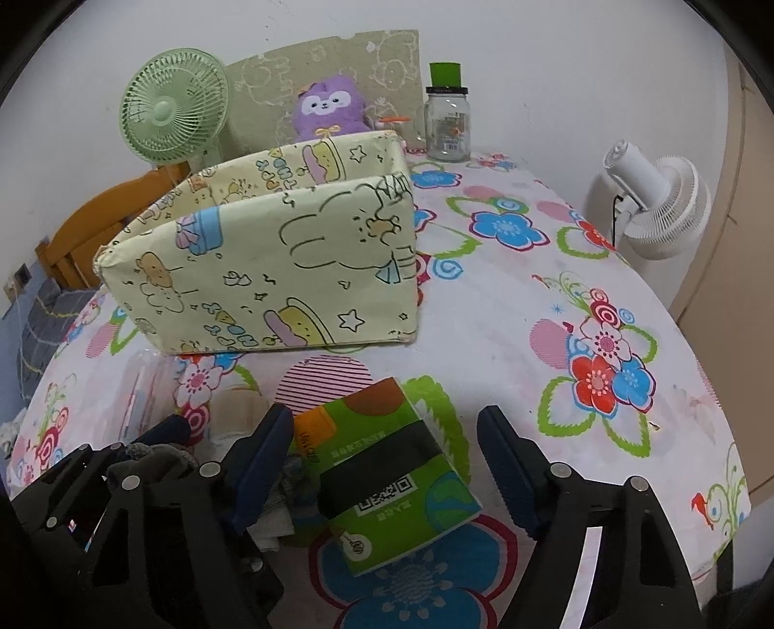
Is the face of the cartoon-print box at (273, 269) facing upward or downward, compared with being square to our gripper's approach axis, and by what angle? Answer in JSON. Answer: {"direction": "down", "degrees": 32}
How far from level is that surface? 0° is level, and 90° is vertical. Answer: 89°
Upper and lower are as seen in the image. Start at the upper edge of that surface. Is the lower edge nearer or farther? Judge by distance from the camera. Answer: farther
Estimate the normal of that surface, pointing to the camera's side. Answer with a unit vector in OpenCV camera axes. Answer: [0.04, 0.69, -0.72]
